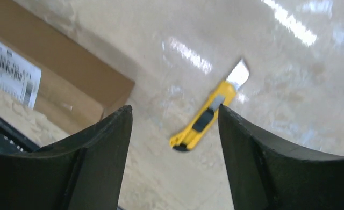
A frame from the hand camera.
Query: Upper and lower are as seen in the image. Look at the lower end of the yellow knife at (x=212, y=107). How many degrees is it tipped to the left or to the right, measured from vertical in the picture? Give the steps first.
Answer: Ends: lower (x=177, y=152); upper (x=248, y=62)
Result: To the left by 38°.
